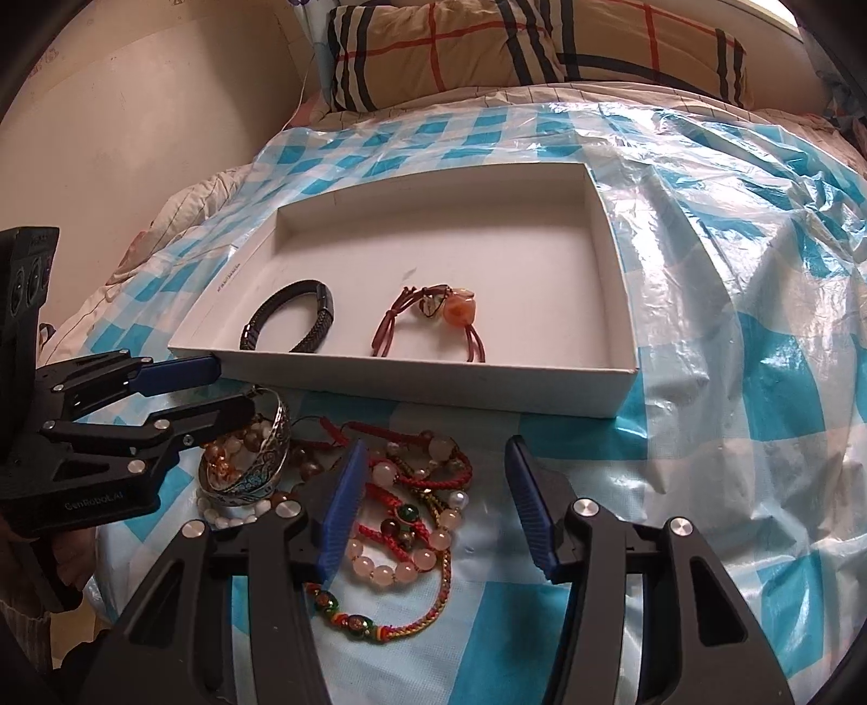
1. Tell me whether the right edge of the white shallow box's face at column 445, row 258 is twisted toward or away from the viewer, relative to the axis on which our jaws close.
toward the viewer
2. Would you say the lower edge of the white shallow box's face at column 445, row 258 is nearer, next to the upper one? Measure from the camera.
yes
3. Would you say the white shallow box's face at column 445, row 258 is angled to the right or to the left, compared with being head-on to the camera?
to the left
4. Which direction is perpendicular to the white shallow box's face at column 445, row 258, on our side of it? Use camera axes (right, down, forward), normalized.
x=-0.25, y=-0.59, z=-0.77
